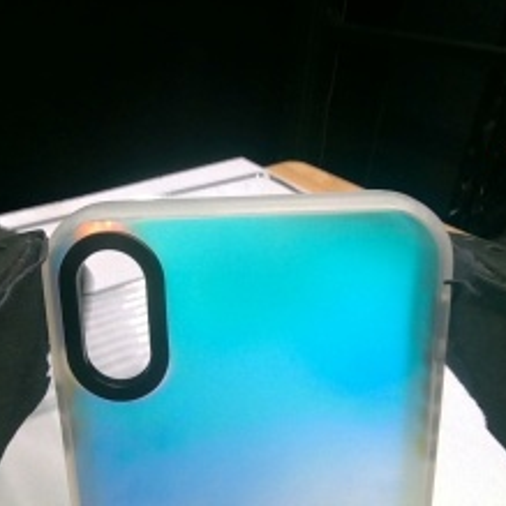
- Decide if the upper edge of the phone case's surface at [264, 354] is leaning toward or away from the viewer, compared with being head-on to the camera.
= Toward
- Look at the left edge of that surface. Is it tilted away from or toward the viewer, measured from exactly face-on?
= Toward
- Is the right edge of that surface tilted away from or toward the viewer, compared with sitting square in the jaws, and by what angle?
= 0 degrees
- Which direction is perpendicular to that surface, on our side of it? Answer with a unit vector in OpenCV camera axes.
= [0.11, 0.26, -0.96]
